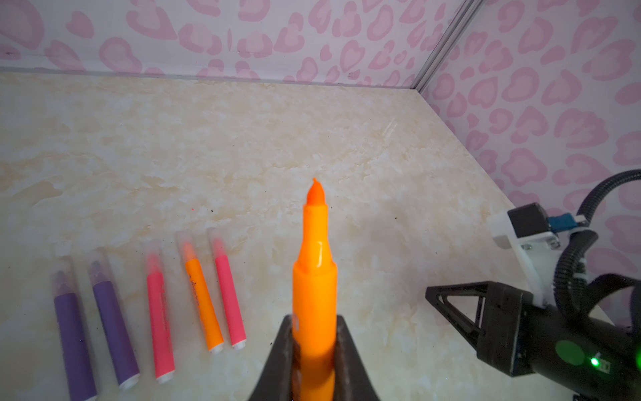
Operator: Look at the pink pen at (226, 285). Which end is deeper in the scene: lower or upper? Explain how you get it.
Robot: Ends: upper (213, 227); lower (241, 348)
Axis, lower to upper (right, down, forward): x=-0.42, y=-0.80, z=0.43
Result: The upper end
